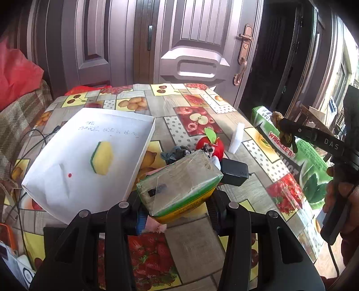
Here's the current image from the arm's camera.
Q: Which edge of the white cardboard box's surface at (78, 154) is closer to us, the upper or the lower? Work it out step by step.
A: Normal (right, down, forward): x=0.15, y=-0.71, z=-0.69
Result: lower
